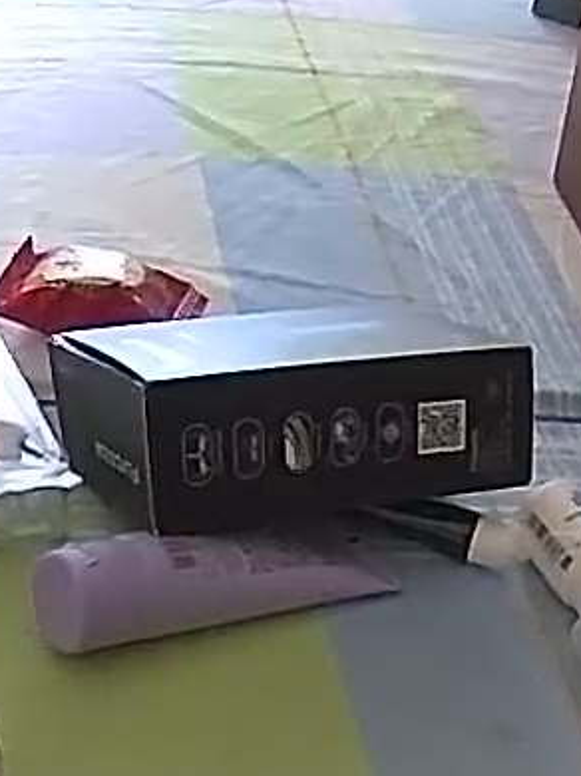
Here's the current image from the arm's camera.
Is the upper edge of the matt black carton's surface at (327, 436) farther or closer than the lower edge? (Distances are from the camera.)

Closer

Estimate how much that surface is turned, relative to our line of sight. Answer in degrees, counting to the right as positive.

28

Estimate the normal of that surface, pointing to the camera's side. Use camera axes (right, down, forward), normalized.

(0.44, 0.17, -0.88)

